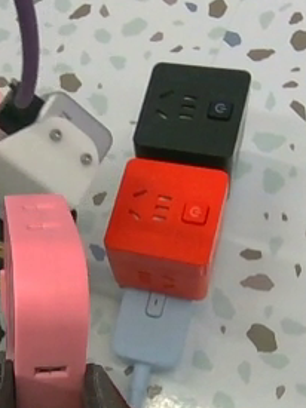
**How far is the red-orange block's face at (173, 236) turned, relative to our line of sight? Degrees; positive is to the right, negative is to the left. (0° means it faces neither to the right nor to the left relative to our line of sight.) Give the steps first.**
Normal (right, down, forward): [-0.08, -0.48, -0.88]
Result: -3

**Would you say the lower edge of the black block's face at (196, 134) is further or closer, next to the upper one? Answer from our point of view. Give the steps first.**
Normal (right, down, forward): [-0.08, -0.44, -0.89]
Result: closer

